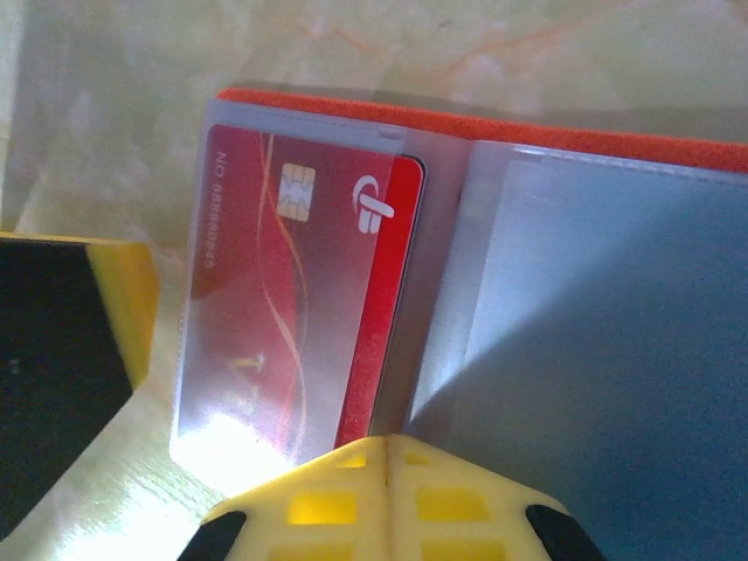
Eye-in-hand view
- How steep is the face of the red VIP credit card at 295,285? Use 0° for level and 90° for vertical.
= 0 degrees
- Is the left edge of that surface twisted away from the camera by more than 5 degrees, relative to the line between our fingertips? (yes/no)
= yes
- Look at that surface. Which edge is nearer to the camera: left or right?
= the right edge
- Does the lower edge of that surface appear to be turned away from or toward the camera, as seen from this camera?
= away from the camera
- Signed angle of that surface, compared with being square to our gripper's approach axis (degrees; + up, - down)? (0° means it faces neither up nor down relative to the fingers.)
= 18
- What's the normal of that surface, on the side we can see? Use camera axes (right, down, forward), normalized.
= (-0.47, 0.12, -0.87)
